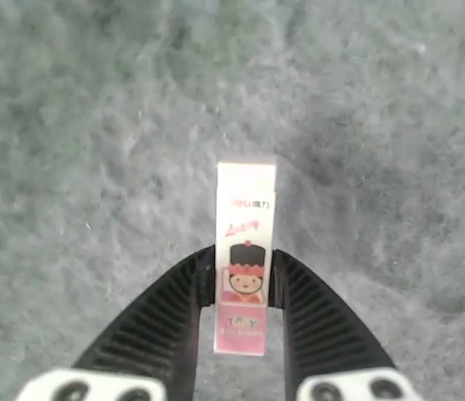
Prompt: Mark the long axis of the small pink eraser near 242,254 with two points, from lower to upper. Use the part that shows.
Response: 237,354 and 248,161

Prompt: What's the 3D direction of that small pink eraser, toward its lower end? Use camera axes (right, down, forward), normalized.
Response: (-0.04, 0.94, 0.33)

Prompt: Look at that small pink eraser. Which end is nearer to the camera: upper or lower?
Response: the upper end

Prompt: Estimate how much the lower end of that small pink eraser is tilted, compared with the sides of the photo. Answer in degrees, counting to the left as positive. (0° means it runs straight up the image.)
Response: 3

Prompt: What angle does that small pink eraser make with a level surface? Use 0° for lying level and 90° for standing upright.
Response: 3 degrees

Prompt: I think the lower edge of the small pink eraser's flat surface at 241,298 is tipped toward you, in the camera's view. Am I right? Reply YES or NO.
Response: NO

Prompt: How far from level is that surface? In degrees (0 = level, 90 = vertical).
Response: 1 degree

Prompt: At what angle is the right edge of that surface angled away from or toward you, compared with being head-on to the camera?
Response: toward me by 5 degrees

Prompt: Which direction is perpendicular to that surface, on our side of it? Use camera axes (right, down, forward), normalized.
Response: (-0.10, 0.29, -0.95)

